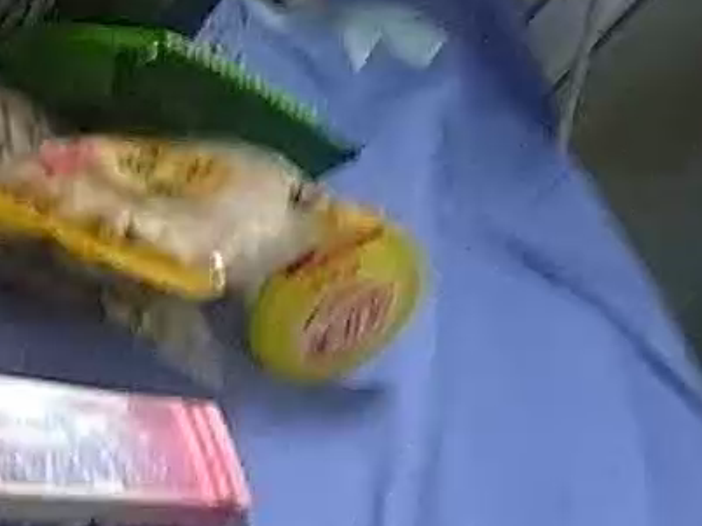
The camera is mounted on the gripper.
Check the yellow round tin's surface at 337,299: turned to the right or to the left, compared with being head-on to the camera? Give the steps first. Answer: Normal (right, down, forward): [0.55, 0.41, -0.73]
Result: Right
